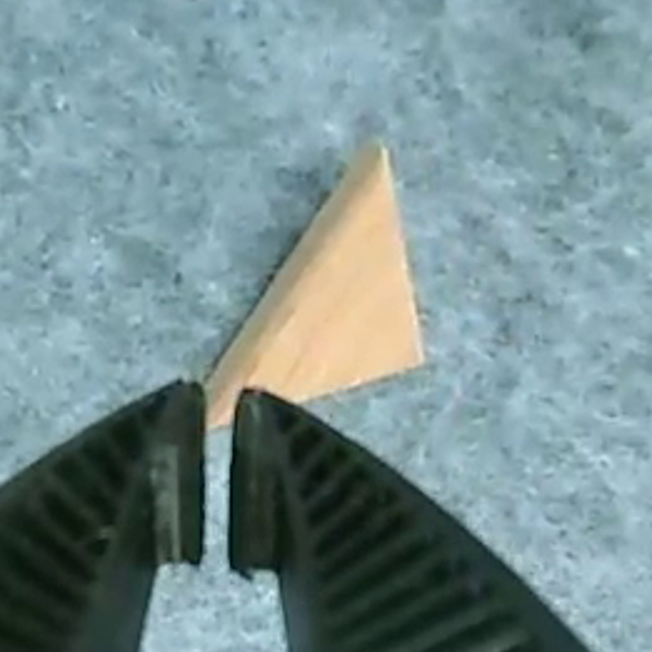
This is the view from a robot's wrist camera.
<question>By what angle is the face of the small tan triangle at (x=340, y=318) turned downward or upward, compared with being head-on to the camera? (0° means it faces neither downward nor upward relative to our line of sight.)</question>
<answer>22 degrees downward</answer>
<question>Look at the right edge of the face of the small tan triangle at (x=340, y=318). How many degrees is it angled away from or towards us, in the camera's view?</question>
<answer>10 degrees away from us</answer>
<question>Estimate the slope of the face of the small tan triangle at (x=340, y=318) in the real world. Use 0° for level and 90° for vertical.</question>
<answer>5 degrees</answer>
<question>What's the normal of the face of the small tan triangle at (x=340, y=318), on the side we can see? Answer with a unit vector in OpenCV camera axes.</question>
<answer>x=0.14, y=0.37, z=-0.92</answer>
